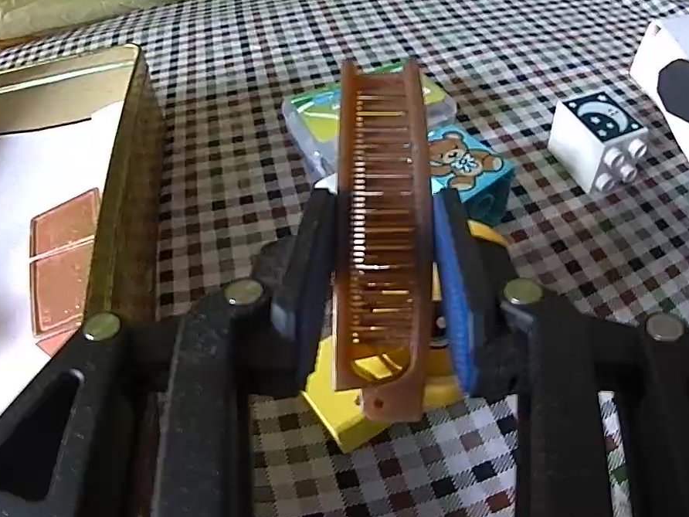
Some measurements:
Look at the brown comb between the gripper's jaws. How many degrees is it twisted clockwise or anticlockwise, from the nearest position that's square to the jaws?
0 degrees

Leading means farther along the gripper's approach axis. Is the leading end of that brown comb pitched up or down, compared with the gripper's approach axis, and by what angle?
49 degrees up

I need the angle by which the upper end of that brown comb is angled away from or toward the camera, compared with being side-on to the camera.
7 degrees away

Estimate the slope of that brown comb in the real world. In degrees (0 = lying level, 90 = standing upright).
31 degrees

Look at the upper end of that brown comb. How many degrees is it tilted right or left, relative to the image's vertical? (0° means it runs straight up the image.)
0 degrees

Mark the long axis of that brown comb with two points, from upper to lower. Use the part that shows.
(383, 61) and (383, 421)

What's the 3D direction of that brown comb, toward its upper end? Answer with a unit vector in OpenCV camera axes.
[0.02, -1.00, 0.08]

